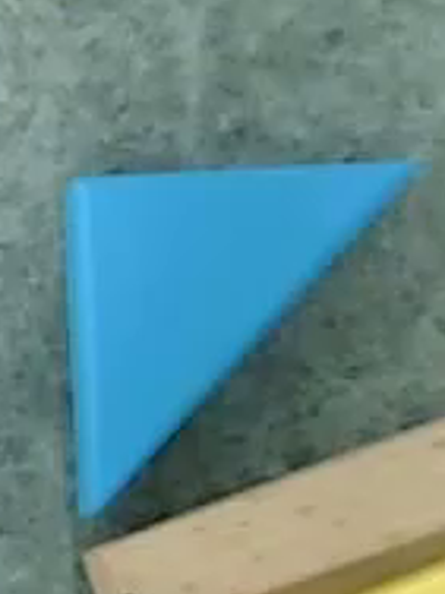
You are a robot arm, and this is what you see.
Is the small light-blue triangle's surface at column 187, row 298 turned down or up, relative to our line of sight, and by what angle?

Up by 8 degrees.

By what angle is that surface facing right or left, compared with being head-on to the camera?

Right by 9 degrees.

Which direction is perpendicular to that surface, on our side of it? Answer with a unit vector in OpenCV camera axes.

(0.17, -0.13, -0.98)

